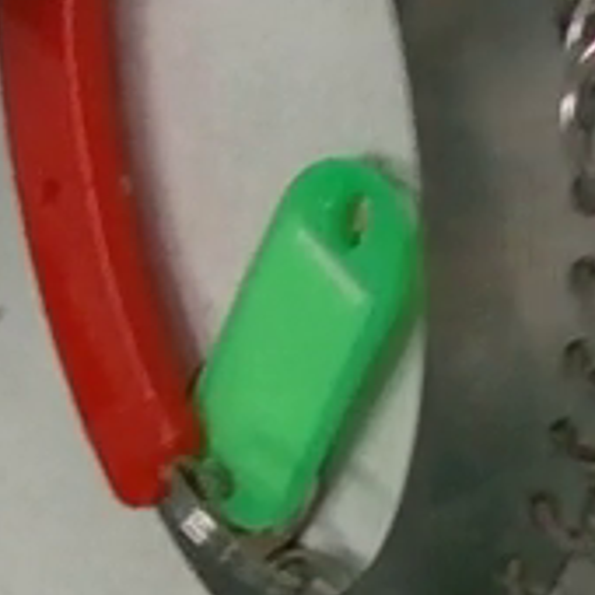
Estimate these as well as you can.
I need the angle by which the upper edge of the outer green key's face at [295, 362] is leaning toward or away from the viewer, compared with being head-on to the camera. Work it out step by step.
Normal (right, down, forward): [-0.69, 0.05, -0.72]
Result: 7° toward the viewer.
